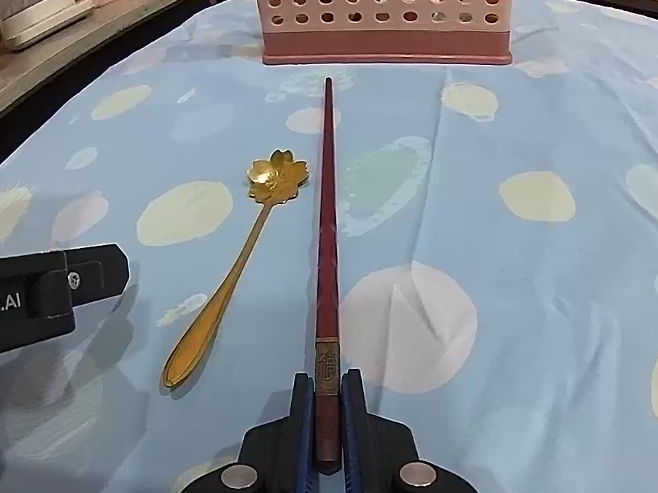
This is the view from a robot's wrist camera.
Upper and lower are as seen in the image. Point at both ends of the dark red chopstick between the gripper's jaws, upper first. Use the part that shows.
(328, 78) and (327, 474)
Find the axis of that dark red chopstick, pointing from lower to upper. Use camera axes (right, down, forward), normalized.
(0.00, -0.67, 0.75)
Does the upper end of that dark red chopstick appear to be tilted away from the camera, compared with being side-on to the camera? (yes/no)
Yes.
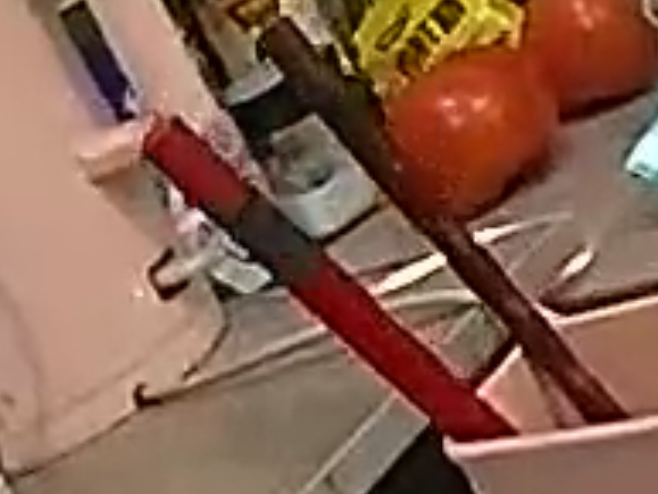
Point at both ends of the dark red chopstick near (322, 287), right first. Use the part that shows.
(500, 451) and (148, 121)
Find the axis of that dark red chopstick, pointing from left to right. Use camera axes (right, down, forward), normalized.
(0.72, 0.67, 0.16)
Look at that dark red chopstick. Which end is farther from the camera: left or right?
The right end.
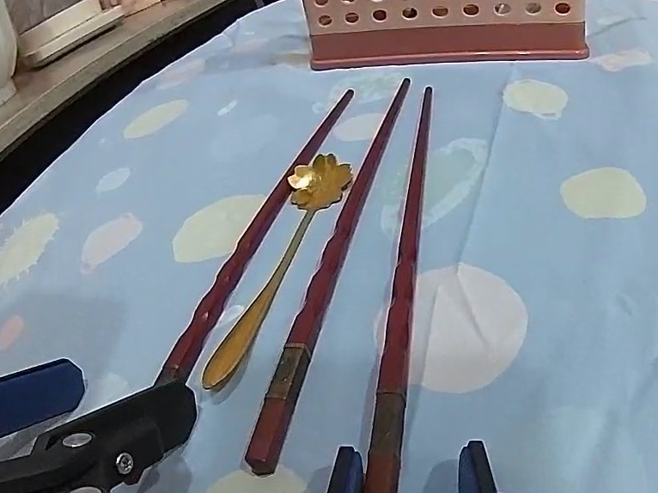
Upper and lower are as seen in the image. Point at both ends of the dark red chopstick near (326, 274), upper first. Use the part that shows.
(407, 78) and (256, 473)
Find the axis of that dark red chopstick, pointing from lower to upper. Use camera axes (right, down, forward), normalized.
(0.26, -0.64, 0.72)
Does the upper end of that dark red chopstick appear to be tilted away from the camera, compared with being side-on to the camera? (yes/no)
Yes.
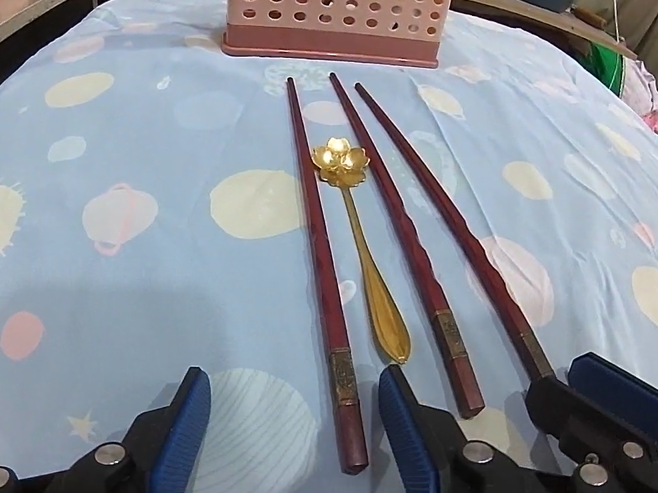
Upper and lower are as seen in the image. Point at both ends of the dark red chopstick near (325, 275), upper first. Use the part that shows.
(289, 78) and (357, 473)
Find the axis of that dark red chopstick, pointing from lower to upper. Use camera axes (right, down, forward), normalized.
(-0.14, -0.74, 0.66)
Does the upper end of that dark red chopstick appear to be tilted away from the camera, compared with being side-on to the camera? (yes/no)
Yes.
